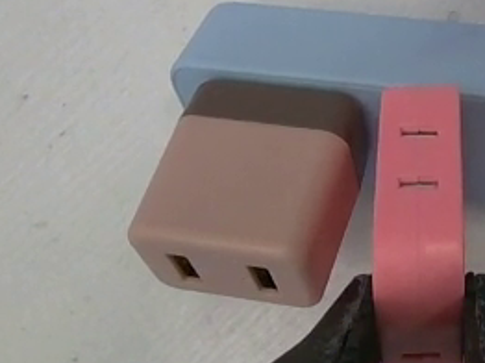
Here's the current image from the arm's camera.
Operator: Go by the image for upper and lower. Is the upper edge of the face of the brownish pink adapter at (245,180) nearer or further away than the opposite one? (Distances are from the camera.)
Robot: further away
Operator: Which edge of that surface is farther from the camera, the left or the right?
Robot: left
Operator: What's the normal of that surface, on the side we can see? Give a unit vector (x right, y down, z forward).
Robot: x=-0.22, y=-0.52, z=-0.82
